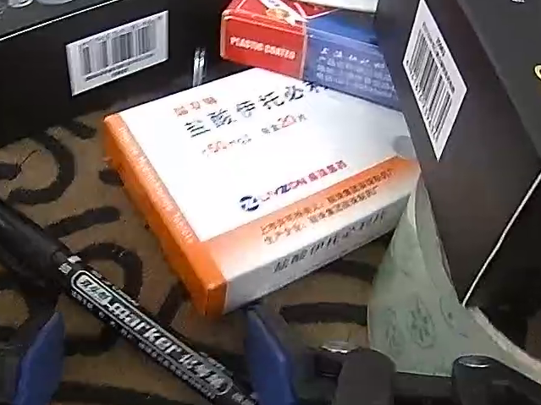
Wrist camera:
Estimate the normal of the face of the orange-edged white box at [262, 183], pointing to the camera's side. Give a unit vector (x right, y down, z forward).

(0.13, -0.59, -0.80)

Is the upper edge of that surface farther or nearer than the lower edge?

farther

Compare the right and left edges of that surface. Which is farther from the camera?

right

